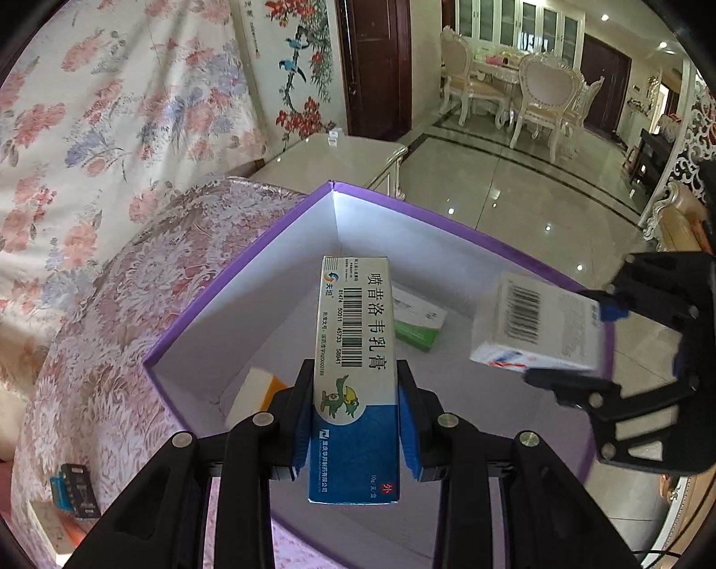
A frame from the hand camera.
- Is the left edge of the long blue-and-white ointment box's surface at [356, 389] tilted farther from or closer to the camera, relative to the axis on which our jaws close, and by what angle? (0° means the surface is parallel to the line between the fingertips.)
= farther by 1 deg
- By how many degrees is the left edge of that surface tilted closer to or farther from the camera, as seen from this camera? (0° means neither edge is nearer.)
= 0 deg
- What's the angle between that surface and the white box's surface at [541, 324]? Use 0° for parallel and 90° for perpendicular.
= 10 deg
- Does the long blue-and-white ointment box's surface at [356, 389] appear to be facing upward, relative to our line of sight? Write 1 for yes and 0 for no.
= 1
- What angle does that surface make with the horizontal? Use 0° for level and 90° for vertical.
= 5 deg
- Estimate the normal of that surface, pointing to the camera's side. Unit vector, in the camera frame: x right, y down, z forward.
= x=0.00, y=-0.56, z=-0.83
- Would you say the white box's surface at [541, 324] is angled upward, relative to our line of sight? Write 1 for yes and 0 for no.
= 1
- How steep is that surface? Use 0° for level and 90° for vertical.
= 11 deg
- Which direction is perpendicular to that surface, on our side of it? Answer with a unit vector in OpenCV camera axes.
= x=-0.10, y=-0.43, z=-0.90
